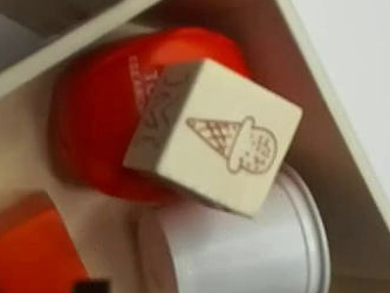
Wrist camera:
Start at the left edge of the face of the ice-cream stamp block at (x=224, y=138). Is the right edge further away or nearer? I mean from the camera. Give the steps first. Normal (right, down, forward): [0.41, 0.12, -0.90]
Result: Further away.
